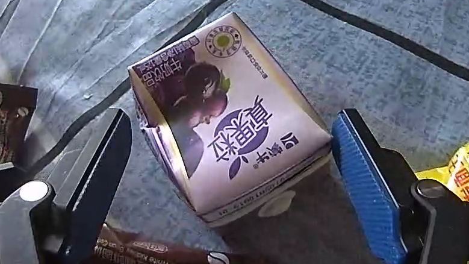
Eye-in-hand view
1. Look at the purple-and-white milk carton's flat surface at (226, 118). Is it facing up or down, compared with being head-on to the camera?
Up
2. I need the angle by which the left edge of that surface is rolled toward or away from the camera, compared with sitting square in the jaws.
10° away
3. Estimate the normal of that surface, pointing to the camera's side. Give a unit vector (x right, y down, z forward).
(-0.15, -0.42, -0.89)
